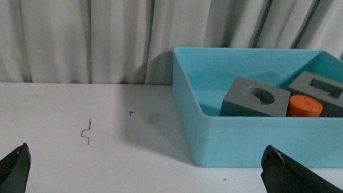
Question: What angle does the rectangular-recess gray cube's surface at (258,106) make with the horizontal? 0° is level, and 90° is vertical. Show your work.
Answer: Normal (right, down, forward): x=0.13, y=-0.81, z=-0.57
Up: x=0.11, y=-0.83, z=-0.54
Result: 2 degrees

